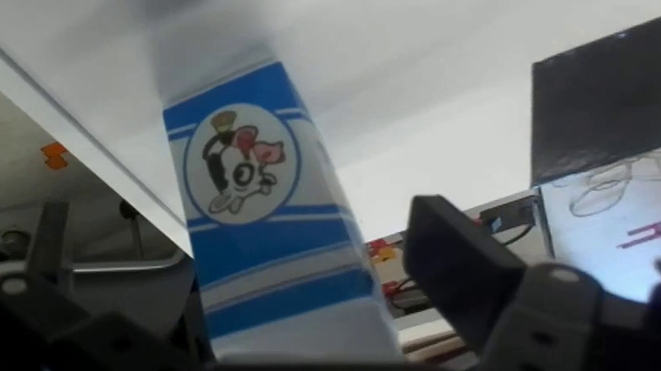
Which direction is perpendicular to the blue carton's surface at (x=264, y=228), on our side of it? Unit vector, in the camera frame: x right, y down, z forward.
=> x=-0.20, y=-0.43, z=-0.88
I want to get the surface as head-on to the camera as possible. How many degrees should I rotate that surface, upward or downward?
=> turn it 23° downward
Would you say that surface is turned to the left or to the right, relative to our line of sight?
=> to the left
